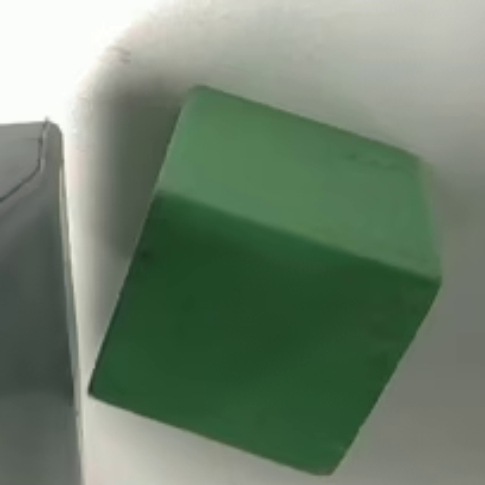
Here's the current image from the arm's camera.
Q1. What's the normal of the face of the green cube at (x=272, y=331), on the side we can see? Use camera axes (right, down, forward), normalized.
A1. (-0.07, 0.48, -0.88)

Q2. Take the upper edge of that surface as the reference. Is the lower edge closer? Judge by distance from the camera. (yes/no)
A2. no

